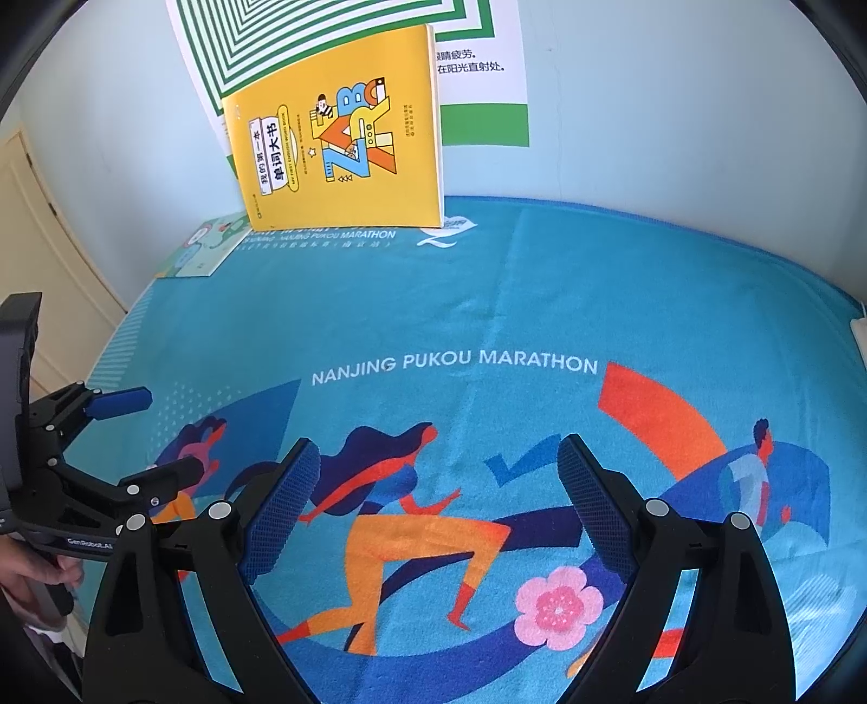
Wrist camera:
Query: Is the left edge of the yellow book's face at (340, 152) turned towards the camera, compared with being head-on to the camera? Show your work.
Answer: Normal (right, down, forward): x=-0.38, y=0.59, z=-0.72
Result: No
